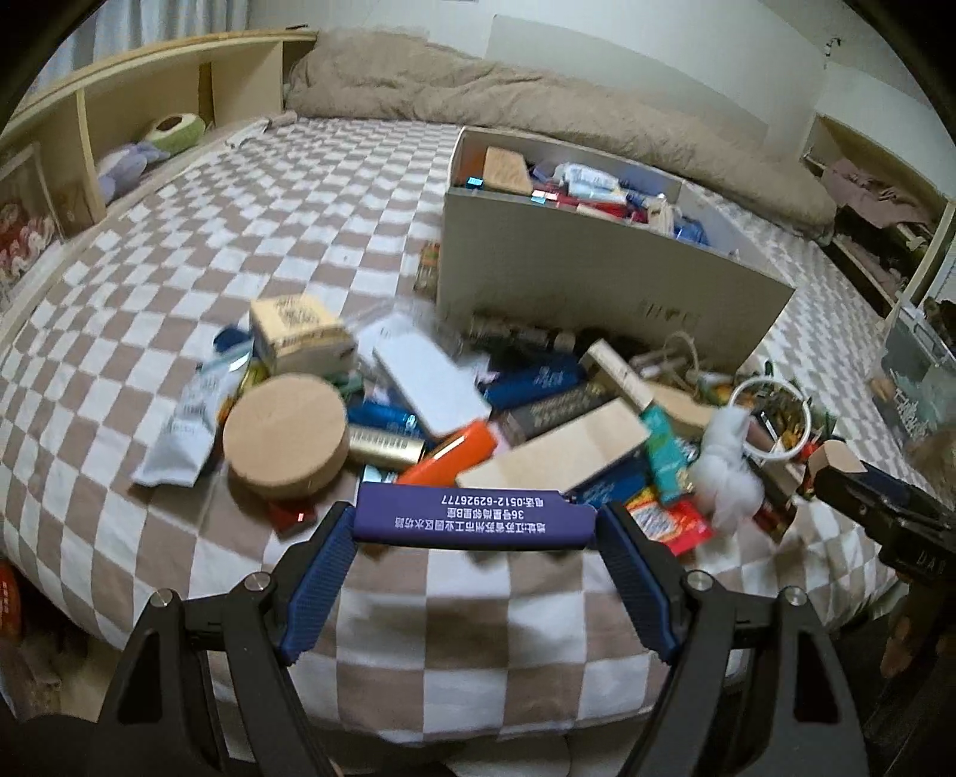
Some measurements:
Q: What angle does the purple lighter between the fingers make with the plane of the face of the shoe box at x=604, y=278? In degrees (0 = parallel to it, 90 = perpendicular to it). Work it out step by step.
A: Ends: right x=597, y=521; left x=352, y=511
Axis, left to right (right, down, forward): [1.00, 0.06, 0.04]
Other normal: [0.00, 0.77, -0.64]
Result: 1°
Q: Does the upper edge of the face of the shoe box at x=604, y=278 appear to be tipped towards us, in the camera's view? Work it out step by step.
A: Normal (right, down, forward): [0.00, 0.77, -0.64]
Result: yes
